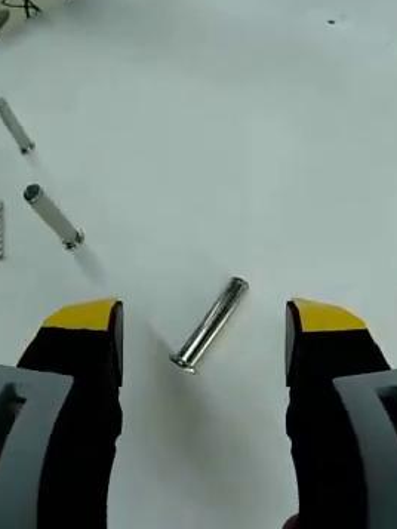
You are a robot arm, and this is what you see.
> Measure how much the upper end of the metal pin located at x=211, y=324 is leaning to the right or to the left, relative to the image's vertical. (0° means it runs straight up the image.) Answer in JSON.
{"direction": "right", "degrees": 36}
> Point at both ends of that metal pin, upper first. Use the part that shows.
x=242, y=279 and x=179, y=367
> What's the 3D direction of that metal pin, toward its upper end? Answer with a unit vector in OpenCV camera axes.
(0.57, -0.79, 0.21)
